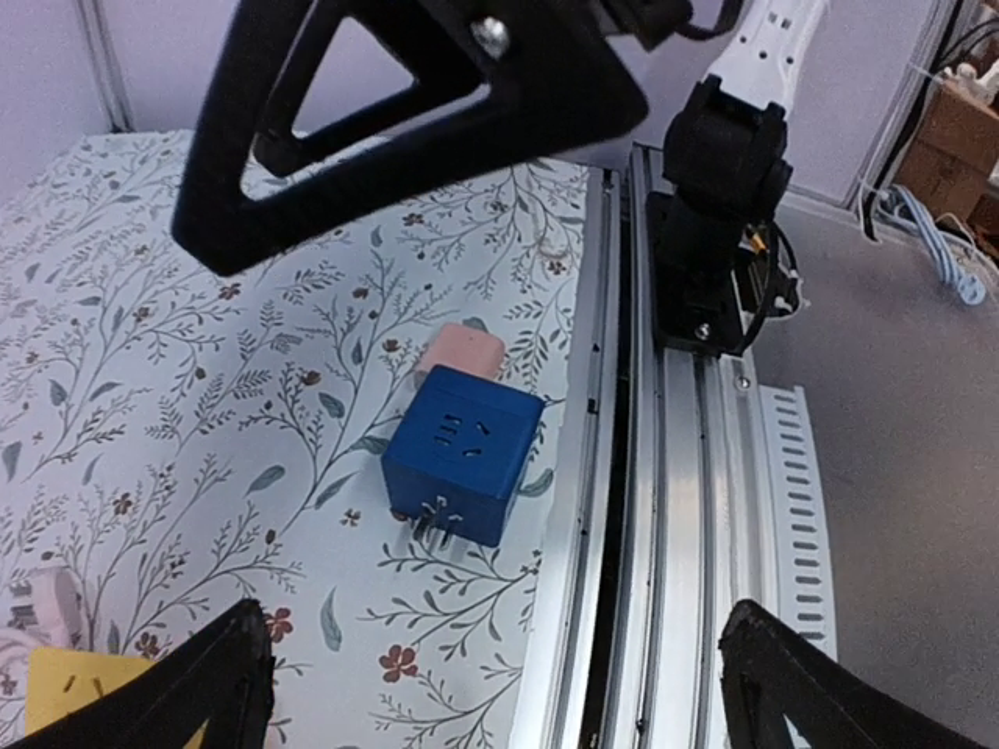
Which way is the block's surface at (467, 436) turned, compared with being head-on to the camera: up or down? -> up
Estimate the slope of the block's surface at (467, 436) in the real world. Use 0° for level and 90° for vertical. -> 1 deg
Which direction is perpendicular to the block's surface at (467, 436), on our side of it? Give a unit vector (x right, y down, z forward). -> x=0.06, y=-0.61, z=-0.79
